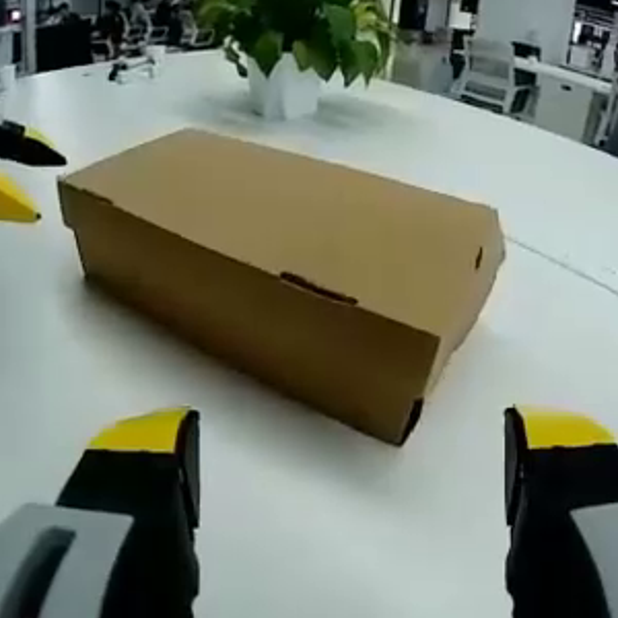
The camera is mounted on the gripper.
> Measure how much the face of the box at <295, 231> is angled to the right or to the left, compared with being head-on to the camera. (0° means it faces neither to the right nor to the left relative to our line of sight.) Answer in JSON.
{"direction": "right", "degrees": 3}
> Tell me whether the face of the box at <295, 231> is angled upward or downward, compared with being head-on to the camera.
Up.
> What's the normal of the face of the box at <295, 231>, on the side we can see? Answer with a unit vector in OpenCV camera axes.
x=0.04, y=-0.77, z=-0.64
